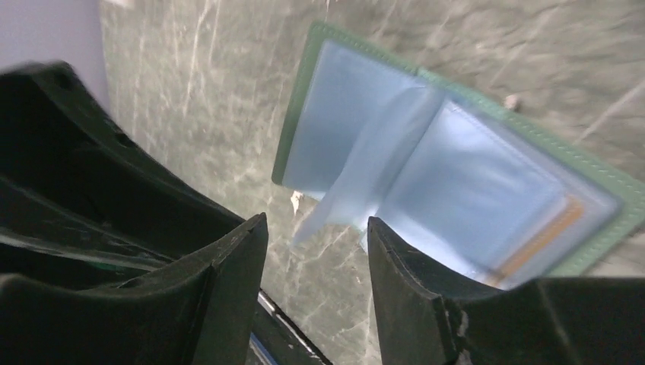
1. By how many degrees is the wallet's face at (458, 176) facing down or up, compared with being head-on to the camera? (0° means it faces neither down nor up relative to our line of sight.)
11 deg down.
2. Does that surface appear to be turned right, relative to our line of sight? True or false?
False.
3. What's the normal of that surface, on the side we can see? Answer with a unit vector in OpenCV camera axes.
[-0.70, 0.20, -0.69]
